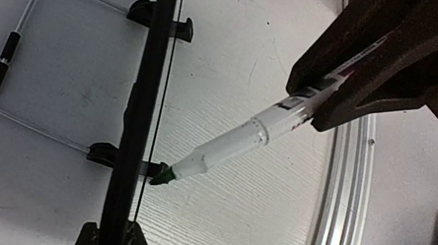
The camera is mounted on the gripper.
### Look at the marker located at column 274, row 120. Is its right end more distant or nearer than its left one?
more distant

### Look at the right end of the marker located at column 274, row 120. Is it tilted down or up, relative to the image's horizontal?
up

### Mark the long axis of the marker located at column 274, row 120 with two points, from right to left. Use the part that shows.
column 389, row 39 and column 153, row 188

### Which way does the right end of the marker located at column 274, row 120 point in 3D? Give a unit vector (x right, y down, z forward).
x=0.85, y=-0.46, z=0.27

